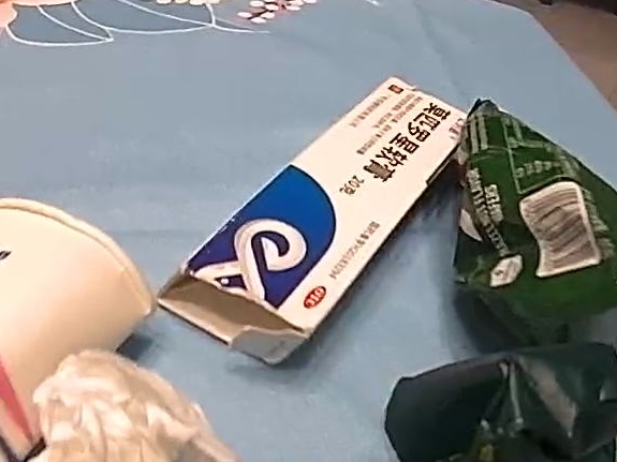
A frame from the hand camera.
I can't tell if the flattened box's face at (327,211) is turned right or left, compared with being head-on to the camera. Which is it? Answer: Right
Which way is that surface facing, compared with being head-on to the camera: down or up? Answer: Up
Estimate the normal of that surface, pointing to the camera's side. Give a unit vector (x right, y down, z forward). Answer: x=0.15, y=-0.71, z=-0.68
